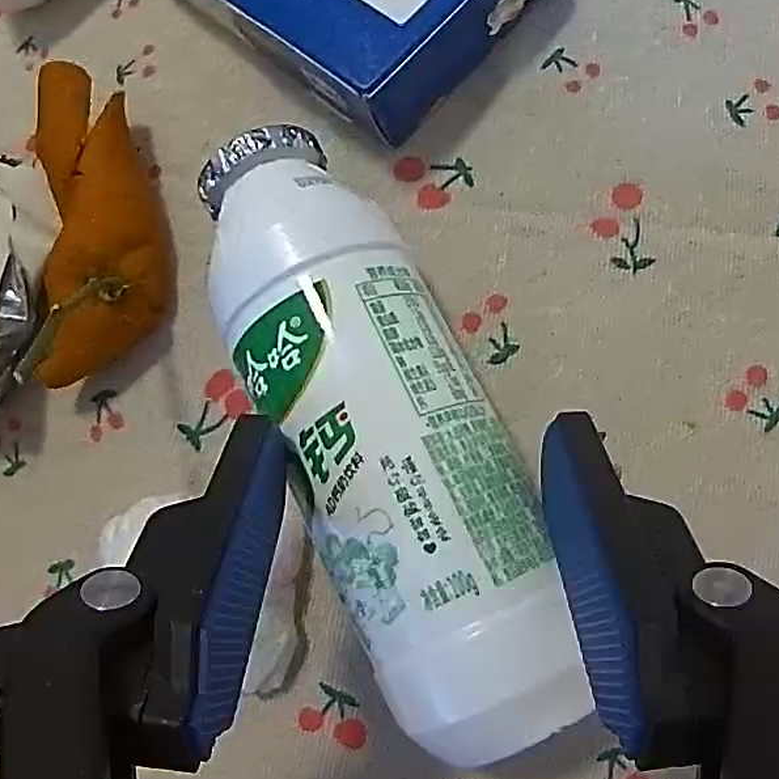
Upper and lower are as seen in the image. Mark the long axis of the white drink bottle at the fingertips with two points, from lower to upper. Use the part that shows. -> (527, 747) and (255, 128)
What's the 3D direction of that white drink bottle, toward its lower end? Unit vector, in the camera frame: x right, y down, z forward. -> (0.38, 0.87, -0.32)
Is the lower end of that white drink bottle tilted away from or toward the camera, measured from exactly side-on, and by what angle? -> Toward by 19 degrees
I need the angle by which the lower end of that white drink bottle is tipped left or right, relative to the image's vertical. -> Right by 24 degrees
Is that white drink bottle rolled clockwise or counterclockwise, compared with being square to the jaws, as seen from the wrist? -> Counterclockwise
